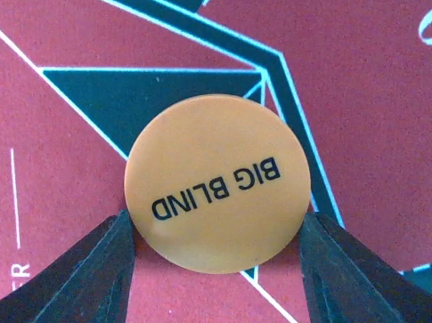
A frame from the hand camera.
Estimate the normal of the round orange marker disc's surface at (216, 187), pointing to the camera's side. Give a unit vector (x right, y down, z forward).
x=0.00, y=0.28, z=-0.96
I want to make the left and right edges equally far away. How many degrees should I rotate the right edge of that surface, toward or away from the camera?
0 deg
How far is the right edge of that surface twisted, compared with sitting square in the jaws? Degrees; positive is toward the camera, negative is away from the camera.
0
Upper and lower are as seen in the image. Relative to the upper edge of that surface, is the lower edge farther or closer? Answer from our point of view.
Farther
